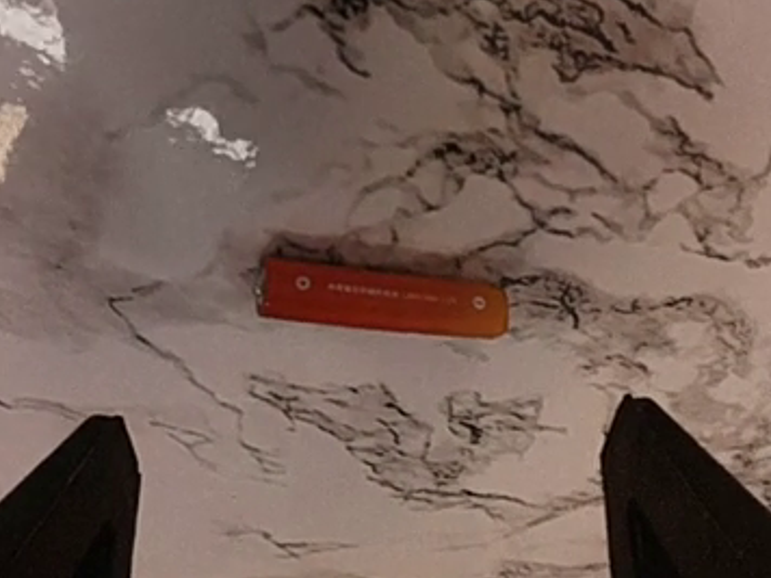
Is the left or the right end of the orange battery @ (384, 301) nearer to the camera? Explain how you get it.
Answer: Ends: right (508, 313); left (261, 285)
Axis, left to right (right, down, forward): [0.94, 0.11, 0.31]
Result: left
